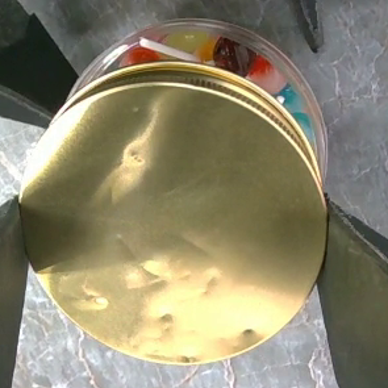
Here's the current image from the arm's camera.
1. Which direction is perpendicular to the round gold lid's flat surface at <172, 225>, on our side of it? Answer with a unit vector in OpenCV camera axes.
x=-0.09, y=0.39, z=-0.91
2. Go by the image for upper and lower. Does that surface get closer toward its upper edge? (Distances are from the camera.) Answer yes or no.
Yes.
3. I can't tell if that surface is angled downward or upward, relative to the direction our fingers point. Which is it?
Upward.
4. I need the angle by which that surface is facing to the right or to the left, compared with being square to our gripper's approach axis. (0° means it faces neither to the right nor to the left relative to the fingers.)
8 degrees to the left.
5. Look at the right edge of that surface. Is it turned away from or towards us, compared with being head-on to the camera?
Towards us.
